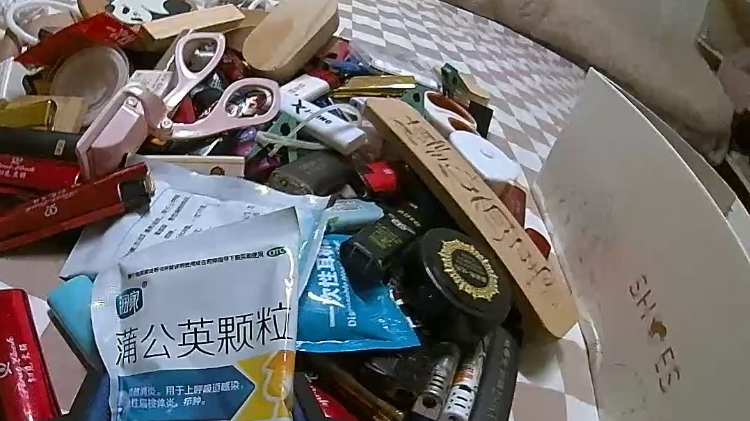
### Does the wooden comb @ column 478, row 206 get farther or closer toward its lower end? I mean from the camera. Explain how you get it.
Ends: lower column 571, row 329; upper column 369, row 97
Axis, upper to lower (right, down, forward): (0.61, 0.70, -0.38)
Result: closer

